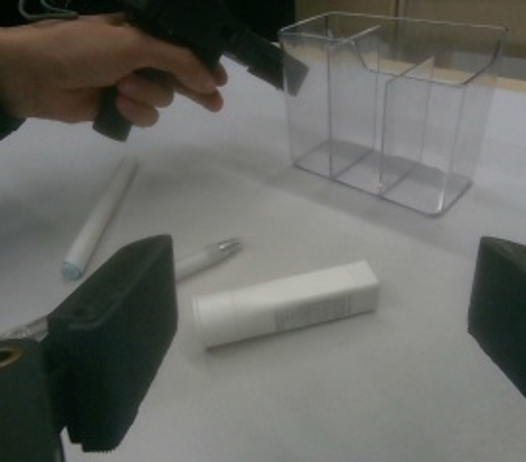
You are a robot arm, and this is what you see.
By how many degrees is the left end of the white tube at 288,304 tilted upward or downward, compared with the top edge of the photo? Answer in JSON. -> {"direction": "down", "degrees": 12}
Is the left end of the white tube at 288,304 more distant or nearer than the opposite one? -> Nearer
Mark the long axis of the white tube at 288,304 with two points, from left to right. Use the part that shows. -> 195,324 and 379,285
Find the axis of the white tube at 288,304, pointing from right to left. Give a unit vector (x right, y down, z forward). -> (-0.97, 0.17, -0.15)
